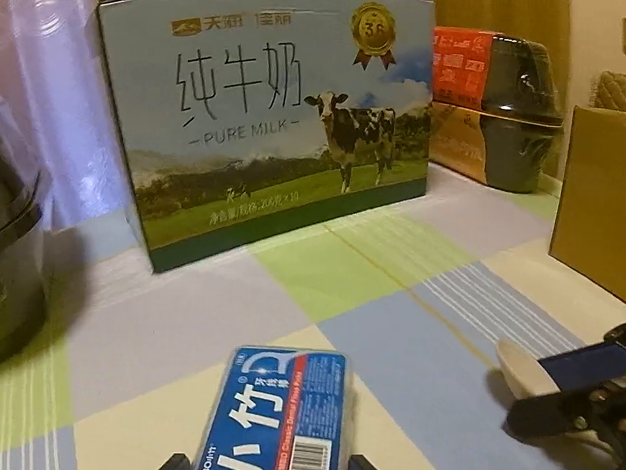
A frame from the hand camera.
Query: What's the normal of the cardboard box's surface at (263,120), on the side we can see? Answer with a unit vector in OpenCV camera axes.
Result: [0.53, 0.36, -0.76]
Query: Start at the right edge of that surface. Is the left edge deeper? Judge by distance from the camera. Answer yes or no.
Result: No.
